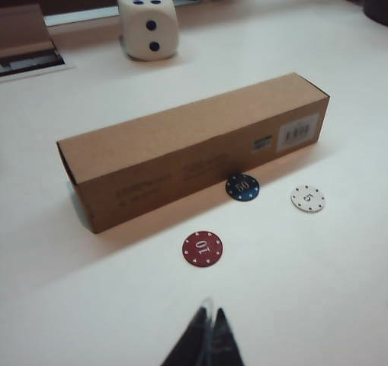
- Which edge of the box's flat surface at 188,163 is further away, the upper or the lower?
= the lower edge
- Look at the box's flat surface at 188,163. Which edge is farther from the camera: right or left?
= the right edge
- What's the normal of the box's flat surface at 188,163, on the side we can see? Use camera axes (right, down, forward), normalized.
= (0.47, 0.60, -0.65)
